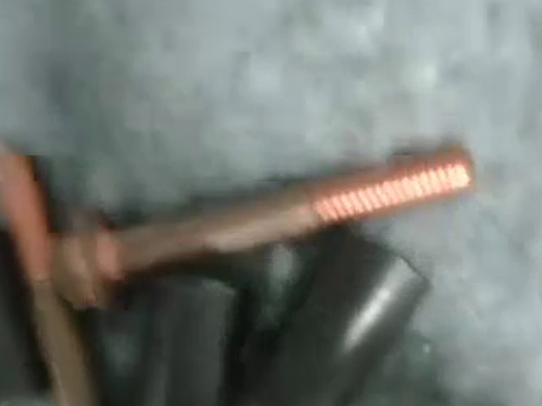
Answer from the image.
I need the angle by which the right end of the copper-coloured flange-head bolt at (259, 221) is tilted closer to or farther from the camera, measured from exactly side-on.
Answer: 5° closer
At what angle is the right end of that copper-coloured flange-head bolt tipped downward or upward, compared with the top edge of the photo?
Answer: 14° up
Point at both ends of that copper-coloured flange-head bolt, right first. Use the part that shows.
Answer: (473, 167) and (52, 273)
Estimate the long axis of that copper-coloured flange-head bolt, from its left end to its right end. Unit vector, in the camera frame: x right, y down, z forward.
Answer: [0.97, -0.24, -0.06]
